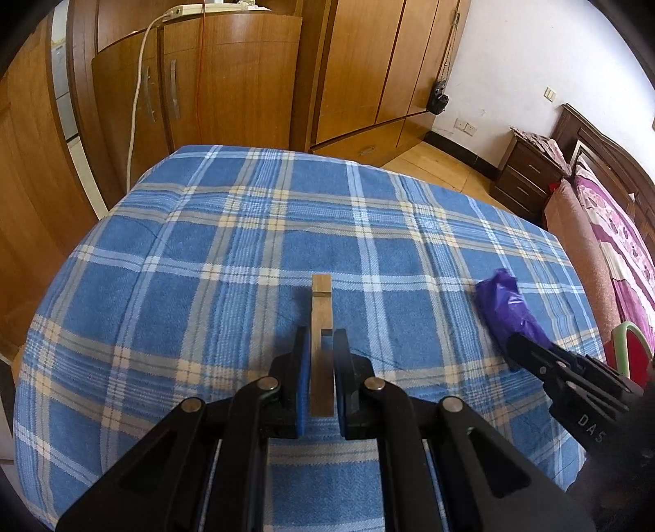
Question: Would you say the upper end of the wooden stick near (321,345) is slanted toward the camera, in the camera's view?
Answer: No

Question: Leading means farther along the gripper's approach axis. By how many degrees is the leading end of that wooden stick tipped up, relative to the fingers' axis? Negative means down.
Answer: 35

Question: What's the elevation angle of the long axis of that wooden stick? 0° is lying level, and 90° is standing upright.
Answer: 4 degrees

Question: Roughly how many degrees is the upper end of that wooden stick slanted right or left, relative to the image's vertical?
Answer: 0 degrees

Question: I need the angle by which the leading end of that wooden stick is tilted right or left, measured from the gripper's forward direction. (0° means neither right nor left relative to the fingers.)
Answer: 0 degrees

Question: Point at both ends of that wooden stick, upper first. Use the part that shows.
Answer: (320,274) and (321,416)

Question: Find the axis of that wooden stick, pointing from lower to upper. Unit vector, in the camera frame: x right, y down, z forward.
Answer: [-0.02, -0.75, 0.66]

